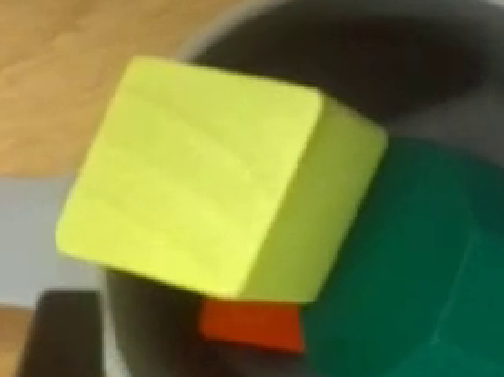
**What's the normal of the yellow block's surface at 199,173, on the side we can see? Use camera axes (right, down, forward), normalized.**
(-0.26, -0.14, -0.96)

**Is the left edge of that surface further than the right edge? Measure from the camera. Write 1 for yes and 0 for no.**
1

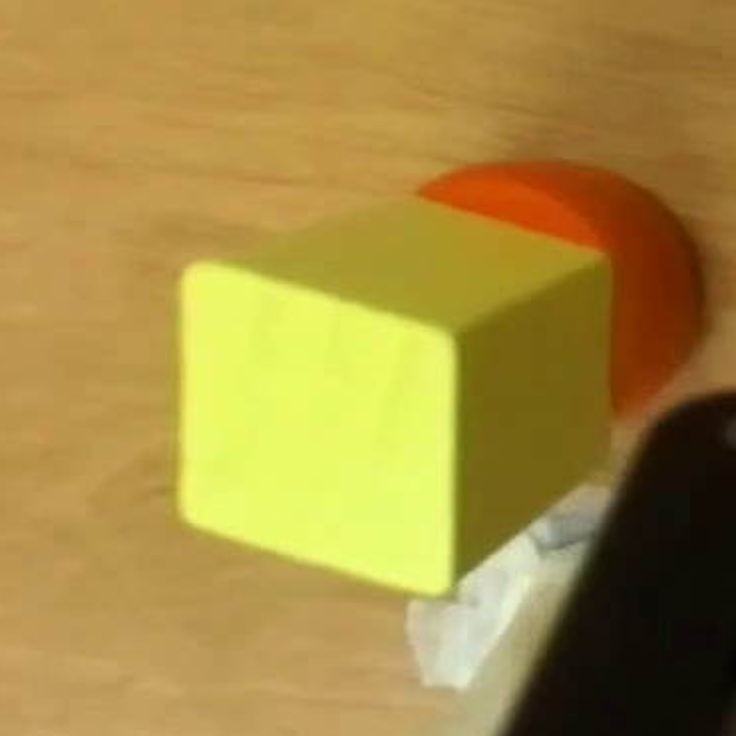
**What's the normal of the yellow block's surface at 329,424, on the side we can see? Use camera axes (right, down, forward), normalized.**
(-0.54, 0.29, -0.79)

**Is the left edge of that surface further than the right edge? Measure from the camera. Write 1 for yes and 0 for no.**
1

